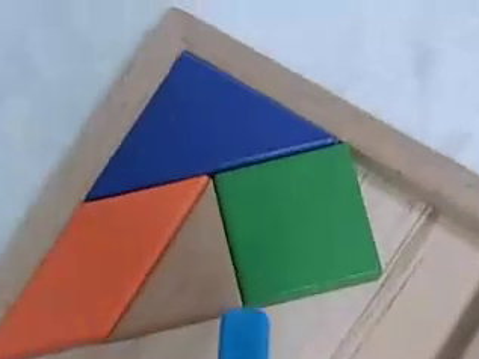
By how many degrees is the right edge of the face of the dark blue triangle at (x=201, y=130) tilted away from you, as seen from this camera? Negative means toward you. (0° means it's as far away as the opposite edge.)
-10

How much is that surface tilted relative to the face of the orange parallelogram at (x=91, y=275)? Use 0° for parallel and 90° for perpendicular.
2 deg

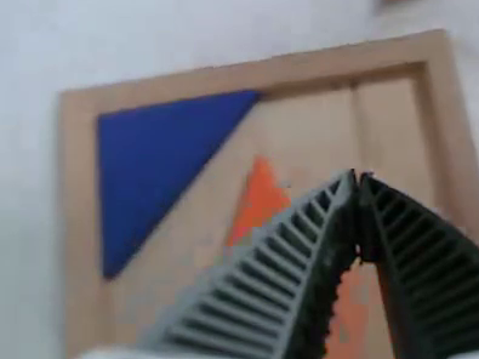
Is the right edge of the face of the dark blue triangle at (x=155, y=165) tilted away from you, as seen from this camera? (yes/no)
No

